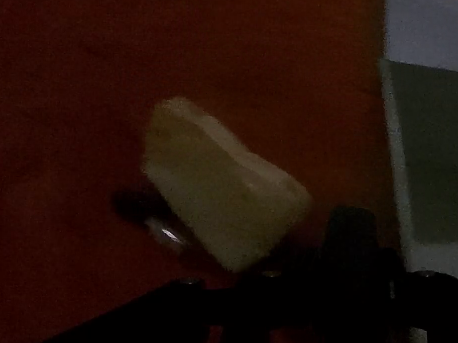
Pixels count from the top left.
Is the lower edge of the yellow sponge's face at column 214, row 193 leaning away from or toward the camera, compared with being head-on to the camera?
away from the camera

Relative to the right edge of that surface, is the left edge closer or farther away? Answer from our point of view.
farther away

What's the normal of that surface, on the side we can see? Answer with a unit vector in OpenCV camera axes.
(-0.69, 0.22, -0.69)

